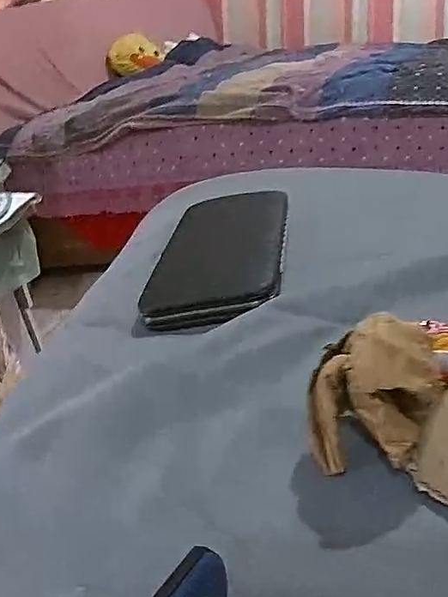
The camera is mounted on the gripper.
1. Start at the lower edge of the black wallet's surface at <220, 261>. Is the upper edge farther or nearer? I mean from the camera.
farther
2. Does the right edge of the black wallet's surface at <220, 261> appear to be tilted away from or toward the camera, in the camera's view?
toward the camera
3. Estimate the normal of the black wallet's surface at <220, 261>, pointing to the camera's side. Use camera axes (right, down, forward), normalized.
(-0.21, -0.84, -0.50)
